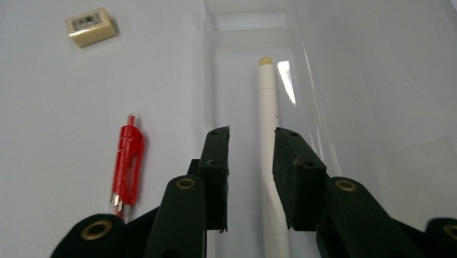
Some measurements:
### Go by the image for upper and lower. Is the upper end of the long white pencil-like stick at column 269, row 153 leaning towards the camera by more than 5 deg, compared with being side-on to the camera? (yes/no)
no

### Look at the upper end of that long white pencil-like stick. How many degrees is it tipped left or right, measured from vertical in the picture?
left by 3 deg

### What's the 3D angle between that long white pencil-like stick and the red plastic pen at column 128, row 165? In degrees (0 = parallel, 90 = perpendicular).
2 deg

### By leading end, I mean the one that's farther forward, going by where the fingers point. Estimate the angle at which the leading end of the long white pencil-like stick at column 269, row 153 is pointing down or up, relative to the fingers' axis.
up by 50 deg

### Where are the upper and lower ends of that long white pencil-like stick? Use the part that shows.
column 264, row 57 and column 273, row 257

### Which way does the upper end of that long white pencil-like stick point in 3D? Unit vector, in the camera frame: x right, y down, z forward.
[0.02, -0.93, 0.37]

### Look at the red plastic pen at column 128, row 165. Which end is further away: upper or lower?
the upper end

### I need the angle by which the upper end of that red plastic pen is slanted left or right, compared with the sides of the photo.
right by 8 deg

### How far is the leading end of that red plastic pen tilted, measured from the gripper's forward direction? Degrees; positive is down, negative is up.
-52

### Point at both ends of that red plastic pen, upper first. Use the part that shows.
column 135, row 116 and column 121, row 217

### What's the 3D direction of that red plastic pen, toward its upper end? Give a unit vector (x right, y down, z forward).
[-0.01, -0.94, 0.35]

